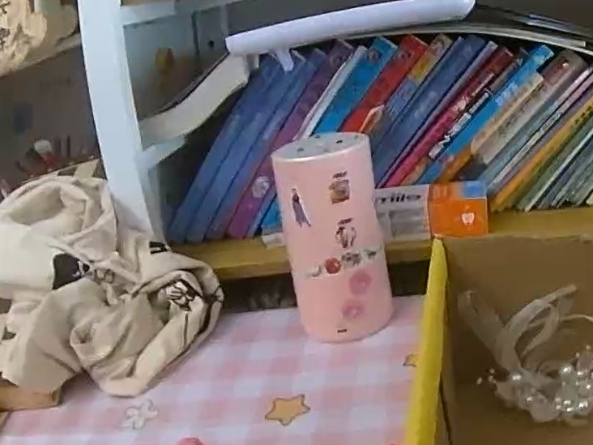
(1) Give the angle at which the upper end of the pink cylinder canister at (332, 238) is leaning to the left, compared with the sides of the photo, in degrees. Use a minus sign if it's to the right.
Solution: 11
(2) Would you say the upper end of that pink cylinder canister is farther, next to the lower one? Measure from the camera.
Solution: no
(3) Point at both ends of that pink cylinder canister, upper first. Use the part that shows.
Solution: (314, 136) and (354, 340)
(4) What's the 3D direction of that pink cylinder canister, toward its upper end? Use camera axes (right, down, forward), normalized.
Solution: (-0.21, -0.93, -0.30)
